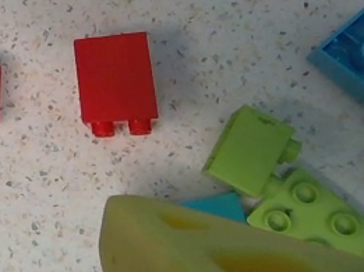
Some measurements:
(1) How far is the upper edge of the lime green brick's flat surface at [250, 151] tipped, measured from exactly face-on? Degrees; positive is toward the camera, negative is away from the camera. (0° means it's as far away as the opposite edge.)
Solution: -3
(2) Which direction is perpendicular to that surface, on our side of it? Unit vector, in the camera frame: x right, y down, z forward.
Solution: [0.04, -0.07, -1.00]
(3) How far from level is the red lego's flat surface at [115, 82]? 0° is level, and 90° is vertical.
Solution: 0 deg
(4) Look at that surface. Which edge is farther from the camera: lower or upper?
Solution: the upper edge
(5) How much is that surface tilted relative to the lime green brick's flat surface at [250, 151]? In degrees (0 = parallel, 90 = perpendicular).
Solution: 1 deg
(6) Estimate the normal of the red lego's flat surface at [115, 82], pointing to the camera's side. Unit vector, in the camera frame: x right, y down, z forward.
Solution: [0.06, -0.08, -1.00]
